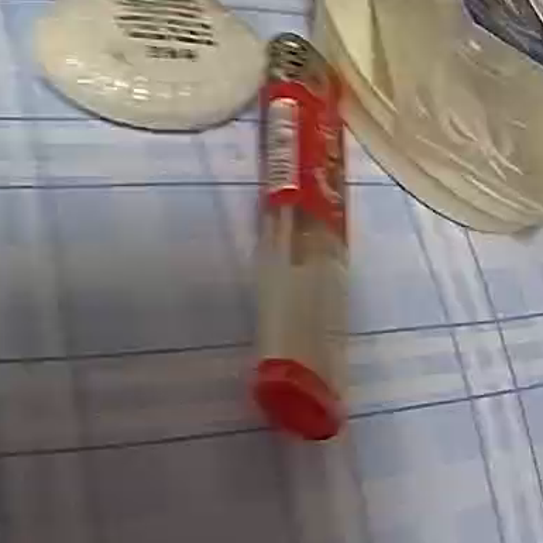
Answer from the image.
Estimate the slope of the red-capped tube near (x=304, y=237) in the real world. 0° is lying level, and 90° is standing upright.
4 degrees
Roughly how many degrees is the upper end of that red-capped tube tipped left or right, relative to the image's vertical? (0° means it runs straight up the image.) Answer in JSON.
{"direction": "right", "degrees": 2}
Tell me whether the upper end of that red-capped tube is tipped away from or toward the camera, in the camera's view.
Away
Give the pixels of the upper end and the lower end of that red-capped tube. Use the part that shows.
(x=301, y=34) and (x=288, y=439)
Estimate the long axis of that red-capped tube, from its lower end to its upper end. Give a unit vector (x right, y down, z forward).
(0.05, -0.87, 0.49)
